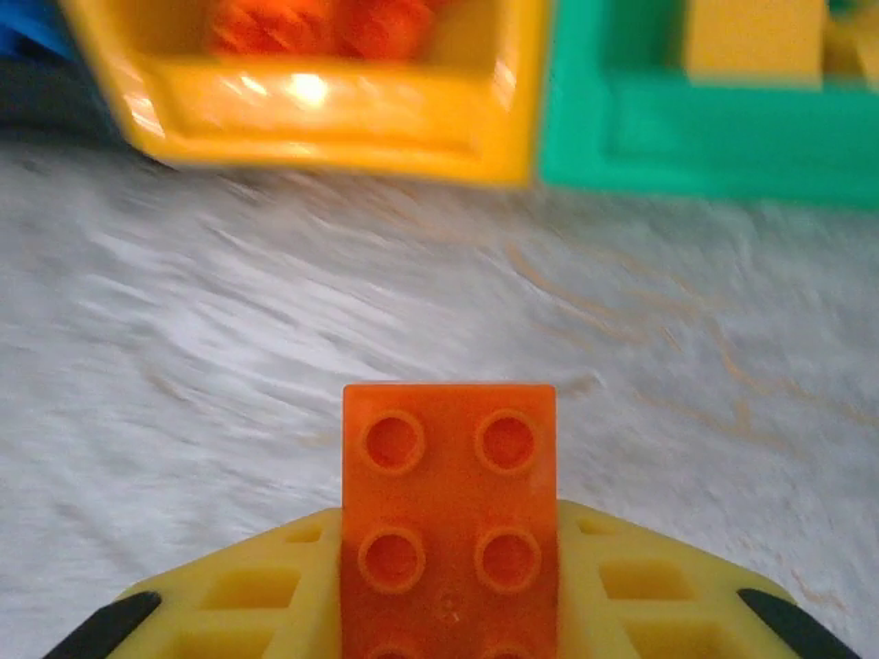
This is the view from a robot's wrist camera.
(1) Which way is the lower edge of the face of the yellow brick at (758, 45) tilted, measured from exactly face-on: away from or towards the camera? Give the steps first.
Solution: Normal (right, down, forward): (-0.12, -0.11, -0.99)
Result: Towards the camera
